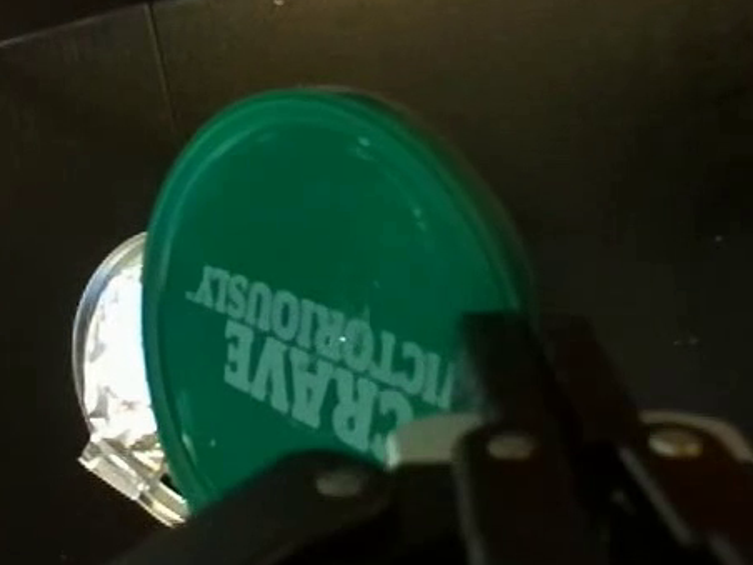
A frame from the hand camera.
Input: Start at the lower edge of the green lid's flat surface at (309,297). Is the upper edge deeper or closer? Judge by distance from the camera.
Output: closer
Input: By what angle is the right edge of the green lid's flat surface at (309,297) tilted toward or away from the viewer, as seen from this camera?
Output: 38° toward the viewer
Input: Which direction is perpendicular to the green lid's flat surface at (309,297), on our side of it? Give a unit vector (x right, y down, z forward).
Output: x=-0.57, y=0.12, z=-0.82
